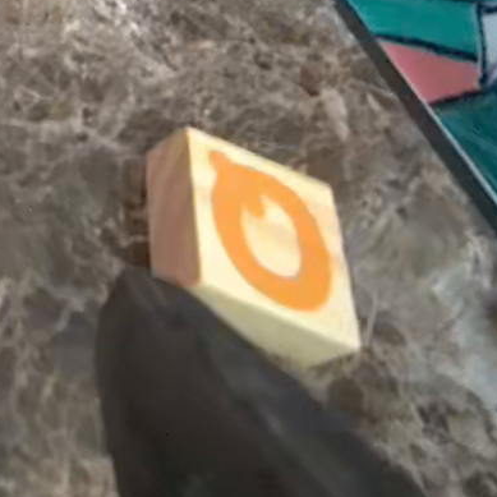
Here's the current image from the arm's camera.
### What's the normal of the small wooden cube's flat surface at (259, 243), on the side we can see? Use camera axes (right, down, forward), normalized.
[0.62, -0.34, -0.71]

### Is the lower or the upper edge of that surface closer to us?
Lower

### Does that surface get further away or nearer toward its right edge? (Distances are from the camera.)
Further away

